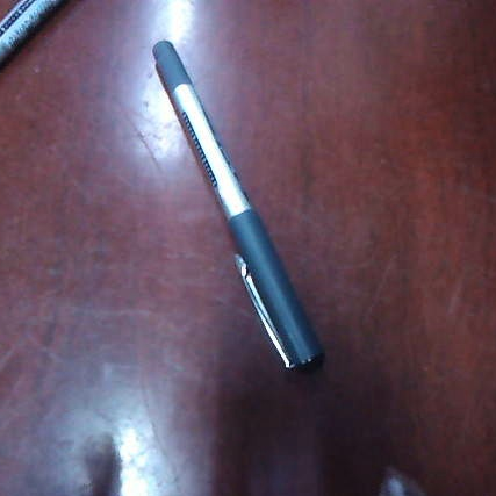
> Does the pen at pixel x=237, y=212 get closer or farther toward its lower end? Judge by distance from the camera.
Closer
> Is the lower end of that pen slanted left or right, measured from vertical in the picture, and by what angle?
25° right
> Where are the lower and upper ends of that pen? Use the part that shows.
x=308, y=368 and x=159, y=42
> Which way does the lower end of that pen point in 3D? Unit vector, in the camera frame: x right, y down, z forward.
x=0.39, y=0.86, z=-0.32
